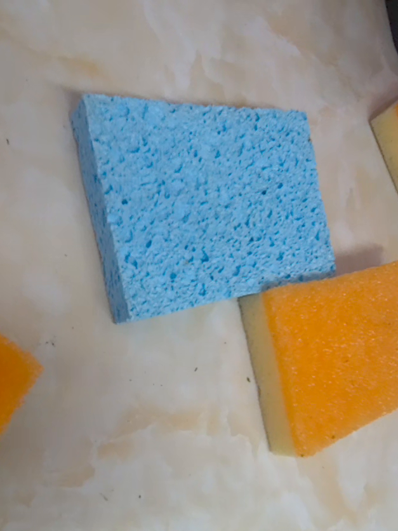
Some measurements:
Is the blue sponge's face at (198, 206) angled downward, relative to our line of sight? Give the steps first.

Normal (right, down, forward): [0.59, -0.25, -0.77]
Result: no

